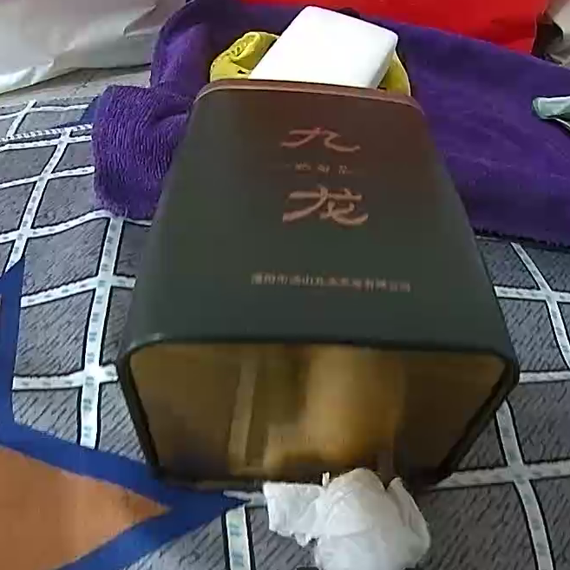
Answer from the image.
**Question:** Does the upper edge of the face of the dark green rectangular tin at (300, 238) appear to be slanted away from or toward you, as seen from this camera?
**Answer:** Away.

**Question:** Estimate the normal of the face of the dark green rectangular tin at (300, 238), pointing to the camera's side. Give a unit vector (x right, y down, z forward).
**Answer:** x=0.06, y=-0.71, z=-0.70

